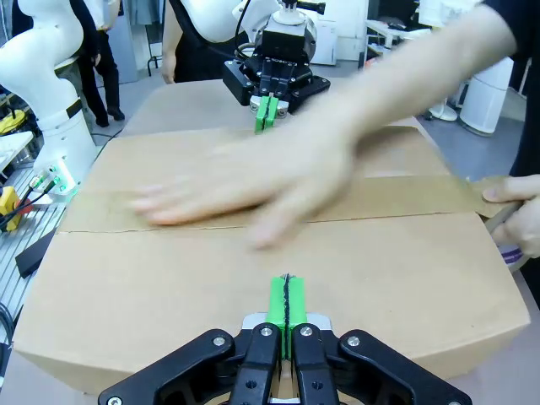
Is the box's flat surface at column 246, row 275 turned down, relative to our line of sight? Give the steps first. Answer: Normal (right, down, forward): (-0.01, -0.78, -0.63)
Result: no
